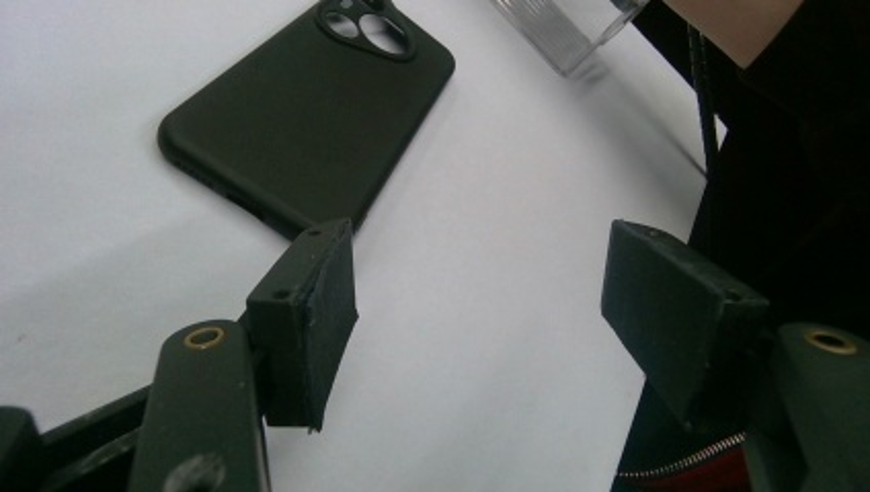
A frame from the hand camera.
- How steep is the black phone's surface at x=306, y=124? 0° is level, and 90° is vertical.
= 1 degree
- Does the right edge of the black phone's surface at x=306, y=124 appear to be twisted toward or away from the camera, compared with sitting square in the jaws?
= Away
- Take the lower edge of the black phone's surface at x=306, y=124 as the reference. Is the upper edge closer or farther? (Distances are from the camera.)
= Farther
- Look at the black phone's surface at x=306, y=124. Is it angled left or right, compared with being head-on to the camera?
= Right
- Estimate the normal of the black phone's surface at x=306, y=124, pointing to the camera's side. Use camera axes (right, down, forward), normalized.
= x=0.50, y=-0.43, z=-0.75
